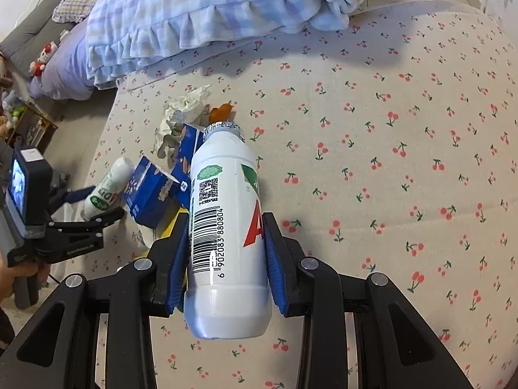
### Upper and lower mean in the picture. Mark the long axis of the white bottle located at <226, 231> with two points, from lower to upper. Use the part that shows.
<231, 338> and <222, 121>

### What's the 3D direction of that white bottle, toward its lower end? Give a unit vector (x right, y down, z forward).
[0.12, 0.86, -0.49]

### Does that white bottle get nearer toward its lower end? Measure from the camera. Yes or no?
Yes.

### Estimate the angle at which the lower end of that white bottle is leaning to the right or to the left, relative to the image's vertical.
2° right.

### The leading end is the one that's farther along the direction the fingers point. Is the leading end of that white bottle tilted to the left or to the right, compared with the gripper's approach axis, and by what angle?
3° left.

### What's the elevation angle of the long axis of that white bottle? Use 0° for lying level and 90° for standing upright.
9°.

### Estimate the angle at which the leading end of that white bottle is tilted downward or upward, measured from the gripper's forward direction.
36° up.

